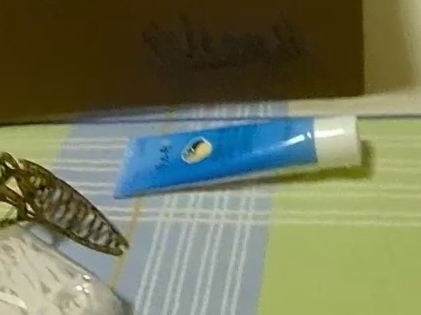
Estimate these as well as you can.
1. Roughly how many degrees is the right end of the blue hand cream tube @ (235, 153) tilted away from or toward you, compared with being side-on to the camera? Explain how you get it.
Ends: right (359, 136); left (111, 172)
Axis, left to right (right, down, forward): [0.90, -0.13, -0.41]
Result: 23 degrees toward
